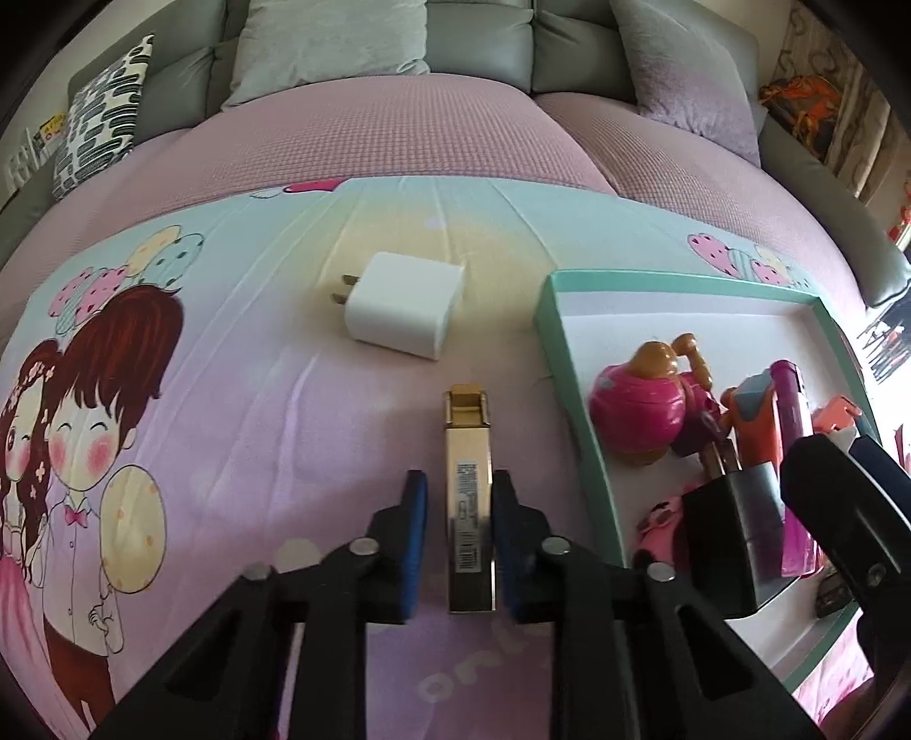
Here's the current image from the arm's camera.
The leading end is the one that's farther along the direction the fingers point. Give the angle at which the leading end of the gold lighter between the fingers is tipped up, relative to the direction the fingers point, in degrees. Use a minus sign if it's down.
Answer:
49
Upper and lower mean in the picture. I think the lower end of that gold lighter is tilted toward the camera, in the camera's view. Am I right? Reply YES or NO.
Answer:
YES
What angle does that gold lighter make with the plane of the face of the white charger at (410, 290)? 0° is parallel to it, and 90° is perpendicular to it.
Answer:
1°.
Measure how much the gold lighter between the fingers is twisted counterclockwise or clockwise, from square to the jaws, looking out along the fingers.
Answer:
2° counterclockwise.
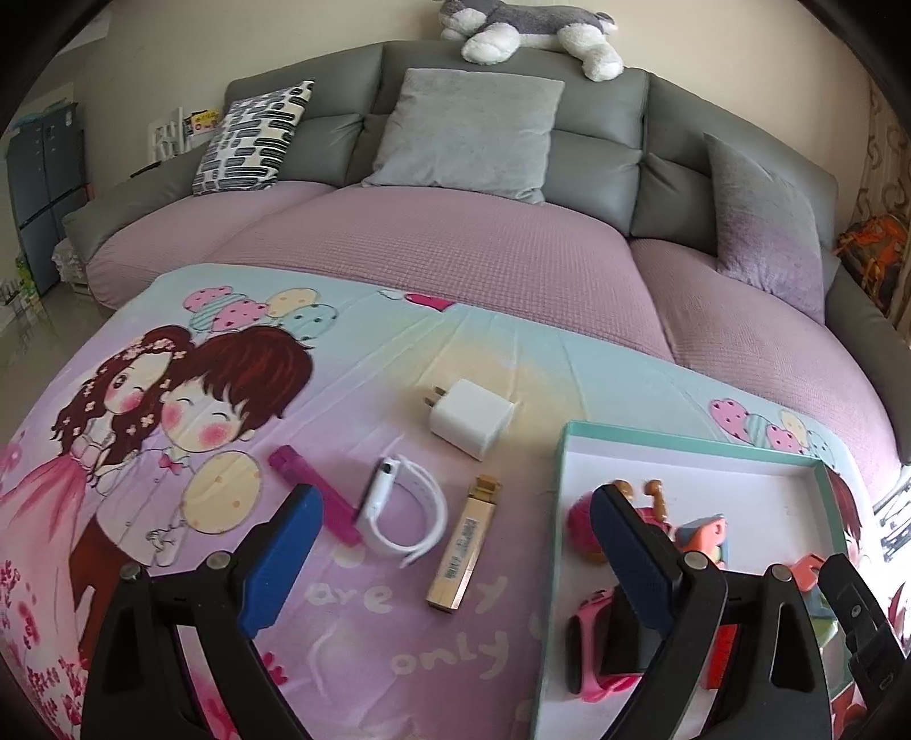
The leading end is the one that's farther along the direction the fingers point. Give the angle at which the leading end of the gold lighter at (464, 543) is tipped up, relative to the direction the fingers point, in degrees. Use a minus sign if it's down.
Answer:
32
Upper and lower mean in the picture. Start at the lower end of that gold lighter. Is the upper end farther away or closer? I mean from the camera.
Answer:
Farther away.
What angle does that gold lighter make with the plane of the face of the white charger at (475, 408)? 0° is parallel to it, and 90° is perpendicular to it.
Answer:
1°.
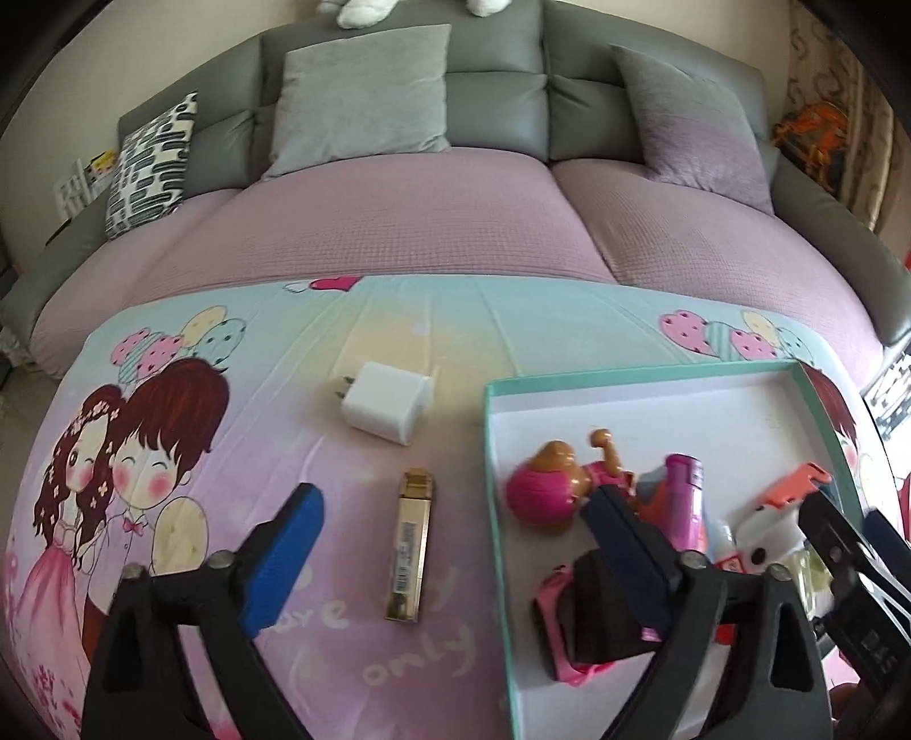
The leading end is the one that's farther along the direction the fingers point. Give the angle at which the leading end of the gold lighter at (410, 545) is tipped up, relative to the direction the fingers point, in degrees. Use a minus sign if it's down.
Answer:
41
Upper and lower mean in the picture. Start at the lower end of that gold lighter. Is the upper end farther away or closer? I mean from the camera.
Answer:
Farther away.
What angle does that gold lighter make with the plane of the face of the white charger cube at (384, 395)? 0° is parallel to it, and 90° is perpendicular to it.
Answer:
1°.
